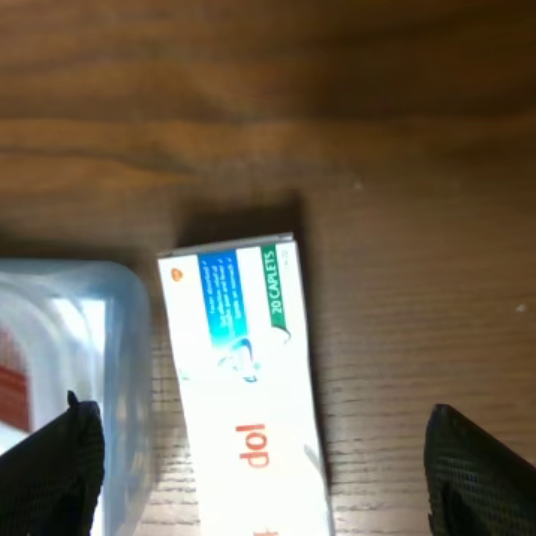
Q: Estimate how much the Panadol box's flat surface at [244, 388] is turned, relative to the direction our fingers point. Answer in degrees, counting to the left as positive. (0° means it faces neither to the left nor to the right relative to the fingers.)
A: 5
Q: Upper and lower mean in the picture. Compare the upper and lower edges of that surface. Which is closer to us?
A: Upper
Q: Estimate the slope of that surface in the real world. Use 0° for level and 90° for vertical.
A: 1 degree
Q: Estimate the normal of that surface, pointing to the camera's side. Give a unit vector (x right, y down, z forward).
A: (-0.08, 0.13, -0.99)
